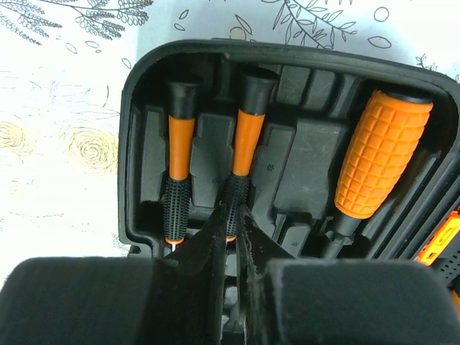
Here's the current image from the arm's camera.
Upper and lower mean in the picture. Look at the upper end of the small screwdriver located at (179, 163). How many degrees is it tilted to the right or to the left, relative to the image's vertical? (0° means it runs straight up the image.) 3° right.
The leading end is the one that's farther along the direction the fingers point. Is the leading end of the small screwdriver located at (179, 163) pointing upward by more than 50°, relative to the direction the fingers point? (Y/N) Y
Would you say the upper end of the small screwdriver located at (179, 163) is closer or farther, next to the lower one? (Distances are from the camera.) Closer.
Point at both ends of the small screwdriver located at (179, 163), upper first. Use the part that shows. (183, 74) and (175, 250)
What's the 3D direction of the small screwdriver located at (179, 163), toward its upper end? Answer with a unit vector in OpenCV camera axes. (0.14, -0.83, -0.54)
